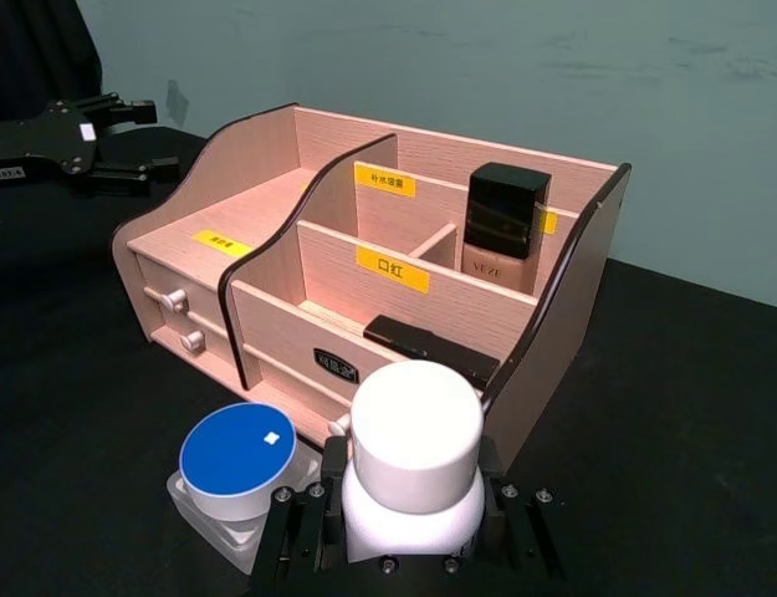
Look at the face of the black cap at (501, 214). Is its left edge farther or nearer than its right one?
Farther
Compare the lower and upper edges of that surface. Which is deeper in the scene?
The lower edge
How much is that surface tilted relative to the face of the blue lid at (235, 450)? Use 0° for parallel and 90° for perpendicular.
89 degrees
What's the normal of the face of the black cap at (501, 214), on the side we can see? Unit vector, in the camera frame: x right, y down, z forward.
[-0.52, 0.49, -0.70]
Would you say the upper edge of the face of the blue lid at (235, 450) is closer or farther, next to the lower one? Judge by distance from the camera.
Farther
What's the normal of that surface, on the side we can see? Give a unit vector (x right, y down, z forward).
[-0.03, -0.82, -0.57]
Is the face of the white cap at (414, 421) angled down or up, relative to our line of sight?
Up
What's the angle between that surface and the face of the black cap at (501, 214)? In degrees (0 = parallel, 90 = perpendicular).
87 degrees
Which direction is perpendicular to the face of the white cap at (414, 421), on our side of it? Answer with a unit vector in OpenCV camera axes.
[-0.02, -0.79, -0.62]
